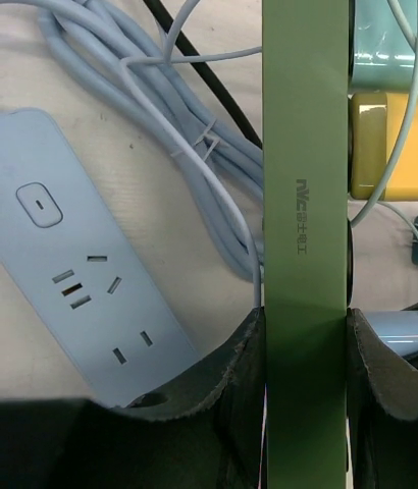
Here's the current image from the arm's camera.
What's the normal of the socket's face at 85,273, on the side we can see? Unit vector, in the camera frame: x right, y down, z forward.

x=0.34, y=-0.09, z=-0.94

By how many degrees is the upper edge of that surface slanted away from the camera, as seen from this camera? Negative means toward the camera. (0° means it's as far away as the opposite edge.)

2

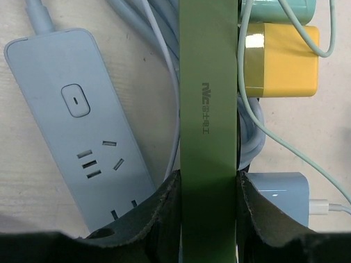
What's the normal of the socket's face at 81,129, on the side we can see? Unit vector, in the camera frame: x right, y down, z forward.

x=0.32, y=0.03, z=-0.95

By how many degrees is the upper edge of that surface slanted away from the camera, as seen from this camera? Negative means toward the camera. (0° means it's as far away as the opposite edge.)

-1

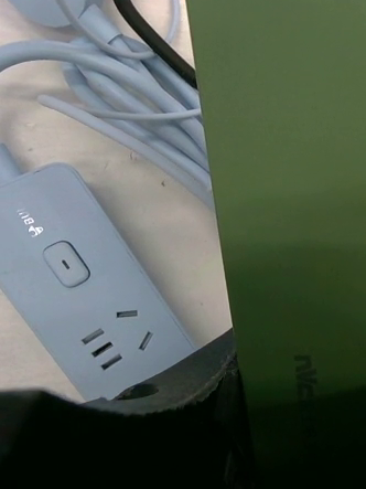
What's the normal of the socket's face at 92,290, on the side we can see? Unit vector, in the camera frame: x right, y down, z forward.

x=0.13, y=-0.09, z=-0.99

